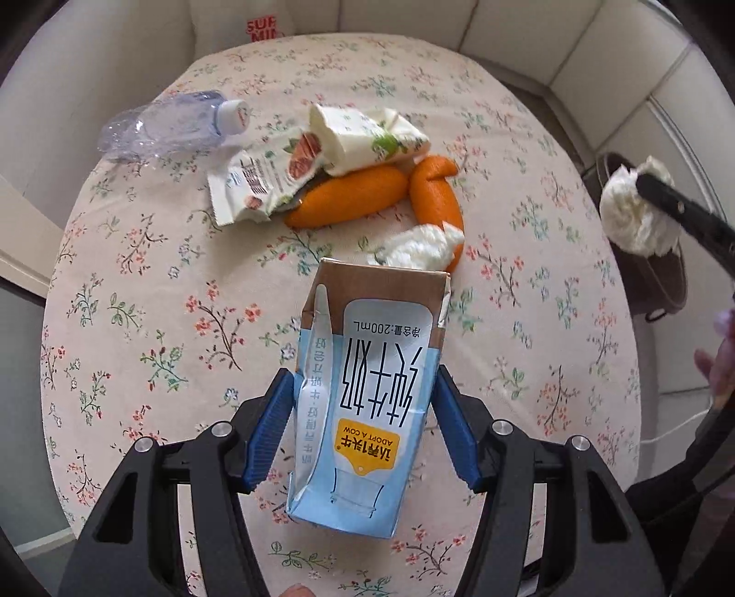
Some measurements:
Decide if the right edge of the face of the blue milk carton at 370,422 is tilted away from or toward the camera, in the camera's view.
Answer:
Toward the camera.
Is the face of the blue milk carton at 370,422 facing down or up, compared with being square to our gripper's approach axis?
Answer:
Up.
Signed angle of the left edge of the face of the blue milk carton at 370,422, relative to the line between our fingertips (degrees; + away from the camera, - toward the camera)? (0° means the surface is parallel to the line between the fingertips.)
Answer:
18
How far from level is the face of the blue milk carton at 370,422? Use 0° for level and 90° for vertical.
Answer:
24°.
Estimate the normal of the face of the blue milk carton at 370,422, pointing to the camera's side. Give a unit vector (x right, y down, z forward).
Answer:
(-0.28, -0.19, -0.94)
